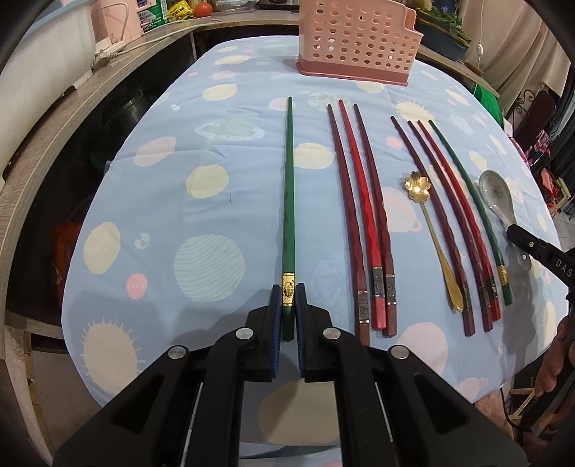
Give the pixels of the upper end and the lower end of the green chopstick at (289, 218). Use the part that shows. (290, 96) and (287, 340)
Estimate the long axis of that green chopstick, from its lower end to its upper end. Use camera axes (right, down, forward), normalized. x=0.01, y=-0.89, z=0.45
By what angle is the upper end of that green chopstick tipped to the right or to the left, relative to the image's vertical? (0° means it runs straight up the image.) To the right by 1°.
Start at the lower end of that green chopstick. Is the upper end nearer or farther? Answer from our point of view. Farther.
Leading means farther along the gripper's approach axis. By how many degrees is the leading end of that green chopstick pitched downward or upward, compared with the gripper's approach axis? Upward by 48°.
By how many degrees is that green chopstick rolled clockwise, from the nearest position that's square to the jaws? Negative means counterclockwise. 1
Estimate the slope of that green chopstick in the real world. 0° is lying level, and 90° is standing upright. 1°.
